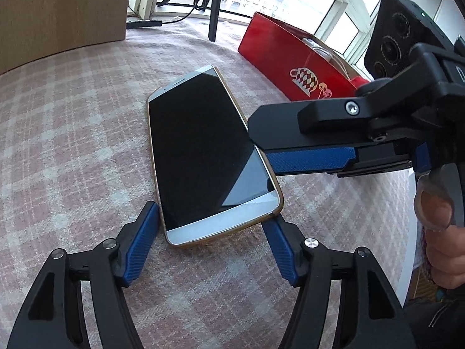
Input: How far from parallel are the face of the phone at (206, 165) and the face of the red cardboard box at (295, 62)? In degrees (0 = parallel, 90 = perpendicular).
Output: 53 deg.
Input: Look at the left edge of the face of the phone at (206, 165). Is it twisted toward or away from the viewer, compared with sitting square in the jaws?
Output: Away.
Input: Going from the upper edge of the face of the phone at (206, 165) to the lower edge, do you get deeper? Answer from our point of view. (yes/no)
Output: No.
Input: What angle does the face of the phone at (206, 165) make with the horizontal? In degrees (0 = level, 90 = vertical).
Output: 42 deg.
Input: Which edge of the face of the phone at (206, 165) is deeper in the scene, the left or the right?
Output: Left.
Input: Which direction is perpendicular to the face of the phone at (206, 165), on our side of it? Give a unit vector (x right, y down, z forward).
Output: [-0.30, -0.31, -0.90]
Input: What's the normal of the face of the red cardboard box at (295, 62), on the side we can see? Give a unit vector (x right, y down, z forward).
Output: [-0.75, 0.37, -0.55]
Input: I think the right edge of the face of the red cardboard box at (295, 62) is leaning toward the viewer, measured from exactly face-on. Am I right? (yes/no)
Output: Yes.
